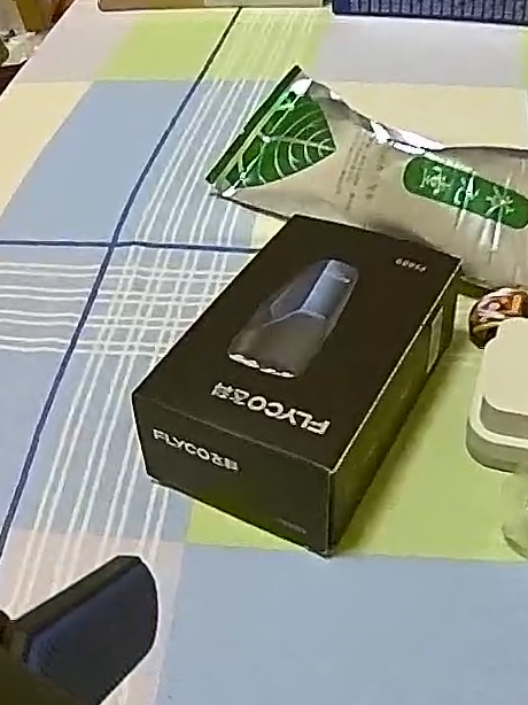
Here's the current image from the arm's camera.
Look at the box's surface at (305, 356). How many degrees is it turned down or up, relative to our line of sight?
46 degrees up
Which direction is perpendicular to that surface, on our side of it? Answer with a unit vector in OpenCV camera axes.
[-0.05, -0.73, -0.69]
